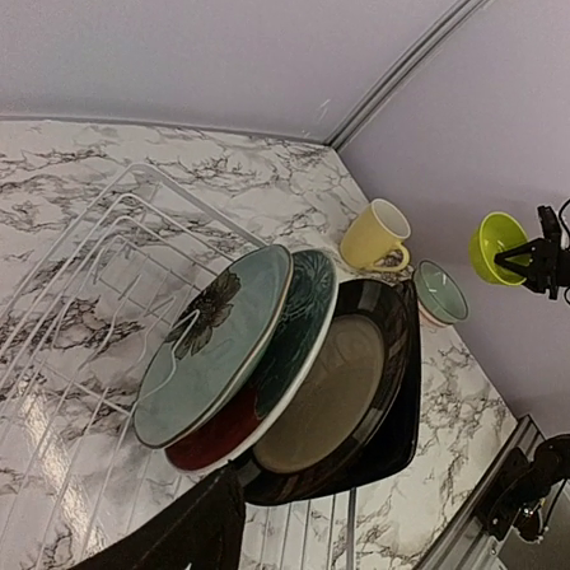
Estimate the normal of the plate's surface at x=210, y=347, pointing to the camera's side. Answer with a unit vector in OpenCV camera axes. (-0.67, -0.63, -0.38)
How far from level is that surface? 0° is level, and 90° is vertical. 75 degrees
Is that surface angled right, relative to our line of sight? no
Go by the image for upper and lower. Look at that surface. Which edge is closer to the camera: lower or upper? lower
